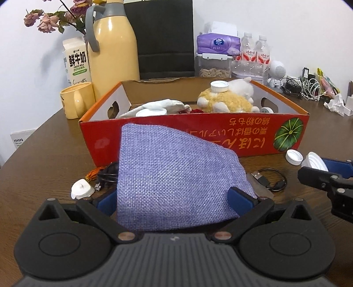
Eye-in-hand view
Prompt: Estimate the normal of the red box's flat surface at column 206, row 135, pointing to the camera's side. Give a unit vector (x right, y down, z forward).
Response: [0.07, 0.58, -0.81]

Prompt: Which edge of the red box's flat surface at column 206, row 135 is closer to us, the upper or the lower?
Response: Upper.

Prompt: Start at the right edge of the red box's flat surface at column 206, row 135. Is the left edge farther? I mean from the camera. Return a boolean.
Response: False

